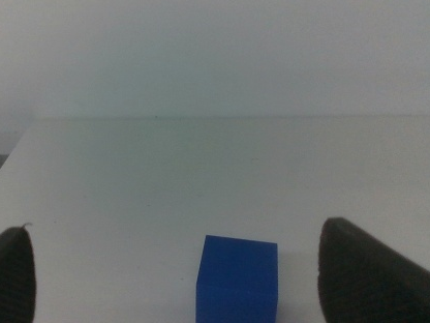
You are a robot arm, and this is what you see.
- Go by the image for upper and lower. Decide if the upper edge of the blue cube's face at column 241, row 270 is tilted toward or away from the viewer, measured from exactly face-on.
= Away
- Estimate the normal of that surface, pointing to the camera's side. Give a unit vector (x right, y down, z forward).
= x=0.05, y=-0.86, z=-0.50
